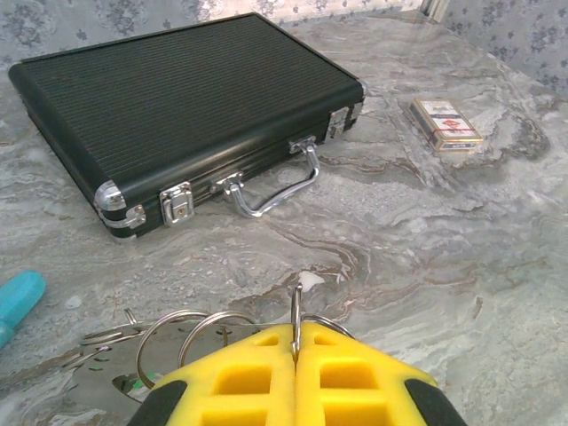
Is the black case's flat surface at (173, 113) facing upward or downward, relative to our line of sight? upward
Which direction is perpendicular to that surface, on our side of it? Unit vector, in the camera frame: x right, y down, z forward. [0.13, -0.62, -0.78]
